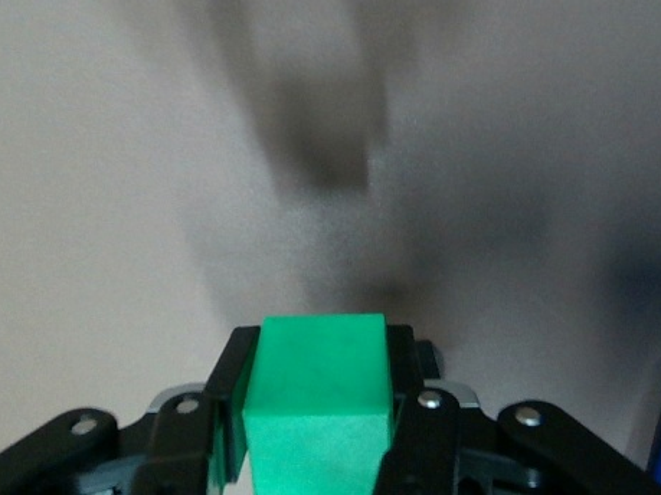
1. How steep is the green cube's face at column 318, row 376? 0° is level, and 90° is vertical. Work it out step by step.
Normal (right, down, forward): [-0.05, -0.84, -0.54]
Up: [0.03, 0.59, -0.81]
Result: 87°
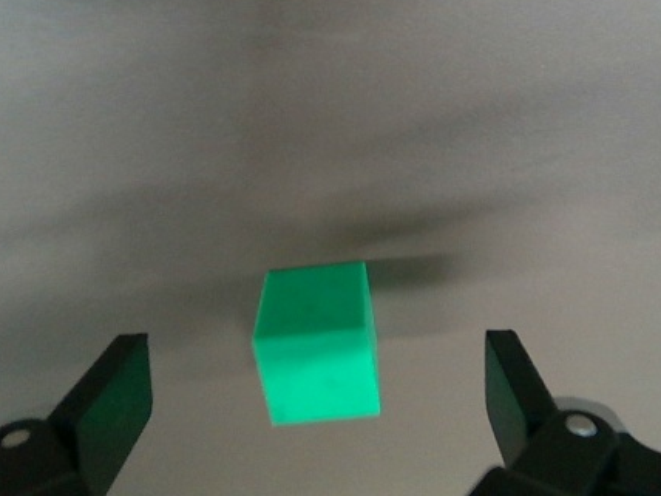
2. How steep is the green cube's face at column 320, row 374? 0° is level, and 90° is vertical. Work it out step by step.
Normal (right, down, forward): [-0.10, 0.54, -0.84]
Up: [-0.03, 0.56, -0.83]
Result: 4°
